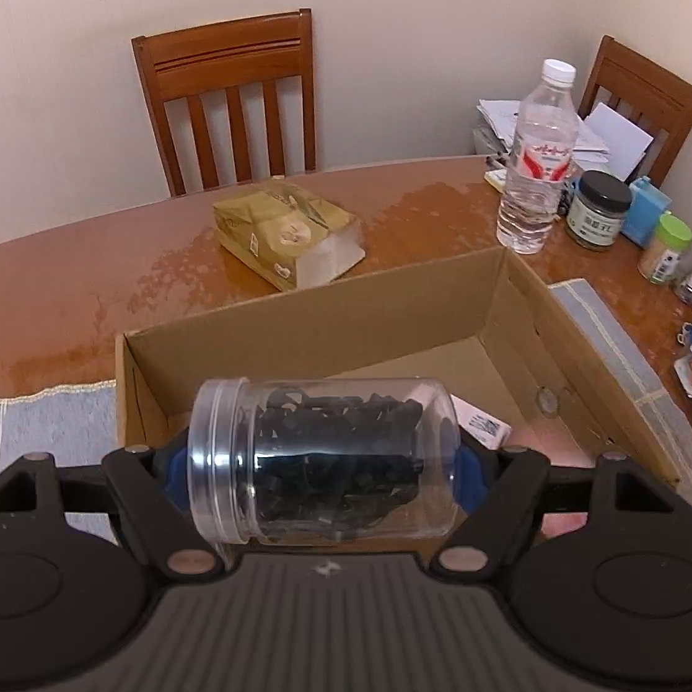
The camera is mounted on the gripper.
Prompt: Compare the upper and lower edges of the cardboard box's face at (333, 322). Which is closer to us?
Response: The upper edge

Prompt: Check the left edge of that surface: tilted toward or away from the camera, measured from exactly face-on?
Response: Toward the camera

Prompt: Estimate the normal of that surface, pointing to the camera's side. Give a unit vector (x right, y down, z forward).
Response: [0.34, 0.73, -0.59]

